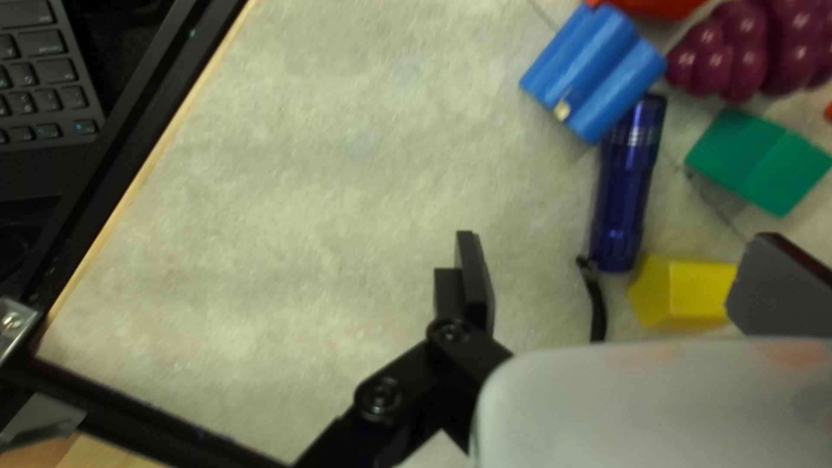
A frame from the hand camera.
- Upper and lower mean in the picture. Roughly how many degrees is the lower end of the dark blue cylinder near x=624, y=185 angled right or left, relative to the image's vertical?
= 10 deg left.
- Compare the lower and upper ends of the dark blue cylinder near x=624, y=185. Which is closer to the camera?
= The upper end.
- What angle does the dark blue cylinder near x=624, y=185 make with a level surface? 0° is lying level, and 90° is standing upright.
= 2 deg.
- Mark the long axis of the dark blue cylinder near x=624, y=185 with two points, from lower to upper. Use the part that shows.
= x=609, y=272 and x=639, y=94
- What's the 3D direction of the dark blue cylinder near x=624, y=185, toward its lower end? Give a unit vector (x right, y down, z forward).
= [0.07, 0.86, 0.50]
